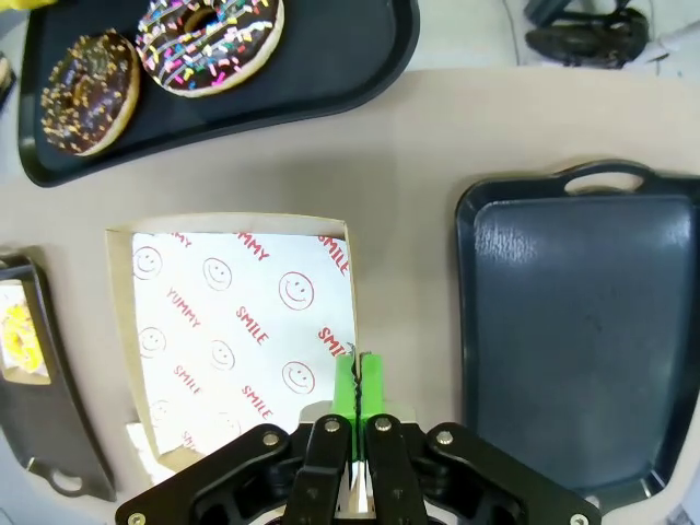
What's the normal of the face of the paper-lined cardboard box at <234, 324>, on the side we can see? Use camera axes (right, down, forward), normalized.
[-0.22, 0.14, -0.97]
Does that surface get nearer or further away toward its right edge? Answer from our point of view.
Nearer
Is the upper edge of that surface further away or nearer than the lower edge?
Nearer
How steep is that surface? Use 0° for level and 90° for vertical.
6°
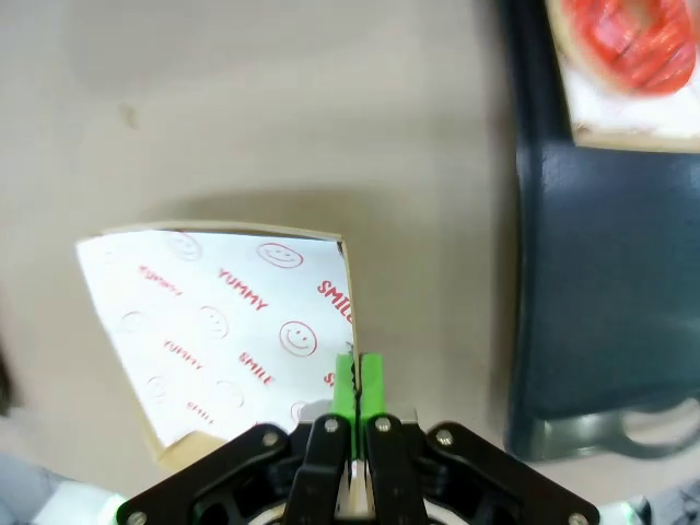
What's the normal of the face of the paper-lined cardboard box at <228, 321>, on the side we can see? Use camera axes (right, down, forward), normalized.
[-0.15, 0.33, -0.93]
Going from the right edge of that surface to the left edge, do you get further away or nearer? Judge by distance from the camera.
Further away
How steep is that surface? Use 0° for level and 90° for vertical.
4°
